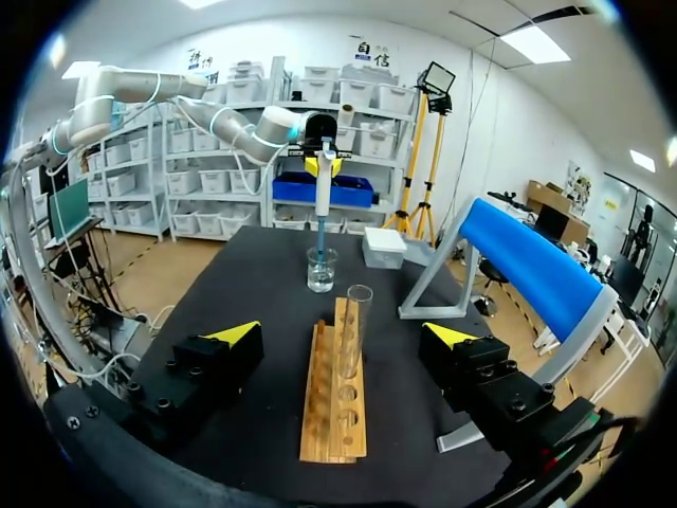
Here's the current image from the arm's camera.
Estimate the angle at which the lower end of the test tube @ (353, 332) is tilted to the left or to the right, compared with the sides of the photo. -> 9° to the left
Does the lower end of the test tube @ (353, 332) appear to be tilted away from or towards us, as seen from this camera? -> Away from us
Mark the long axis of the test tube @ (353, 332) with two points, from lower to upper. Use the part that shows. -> (345, 378) and (361, 284)
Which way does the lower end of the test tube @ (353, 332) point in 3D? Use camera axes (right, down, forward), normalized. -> x=-0.07, y=0.88, z=0.46
